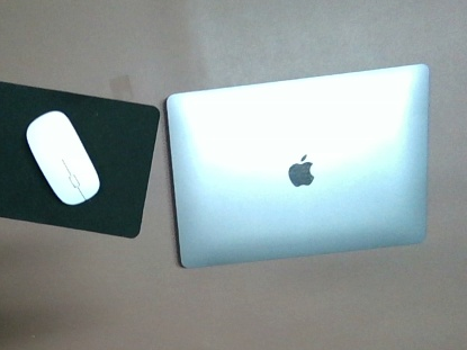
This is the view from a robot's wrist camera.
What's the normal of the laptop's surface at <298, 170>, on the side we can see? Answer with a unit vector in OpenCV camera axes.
x=0.24, y=0.04, z=-0.97
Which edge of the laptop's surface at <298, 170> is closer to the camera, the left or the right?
Left
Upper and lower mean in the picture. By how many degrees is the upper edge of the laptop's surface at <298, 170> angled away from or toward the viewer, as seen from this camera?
2° toward
